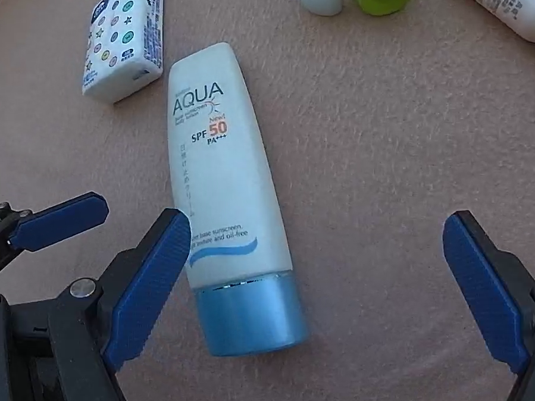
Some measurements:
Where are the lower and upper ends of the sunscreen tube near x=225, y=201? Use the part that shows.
x=261, y=353 and x=201, y=45
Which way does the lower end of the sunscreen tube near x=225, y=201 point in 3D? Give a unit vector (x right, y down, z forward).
x=0.22, y=0.94, z=-0.26
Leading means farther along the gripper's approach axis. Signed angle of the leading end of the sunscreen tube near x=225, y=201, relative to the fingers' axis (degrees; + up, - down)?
48
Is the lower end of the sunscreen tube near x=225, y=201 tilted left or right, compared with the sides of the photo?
right
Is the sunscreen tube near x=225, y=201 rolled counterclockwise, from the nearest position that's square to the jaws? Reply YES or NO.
YES
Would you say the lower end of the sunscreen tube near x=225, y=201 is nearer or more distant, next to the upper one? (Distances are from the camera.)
nearer
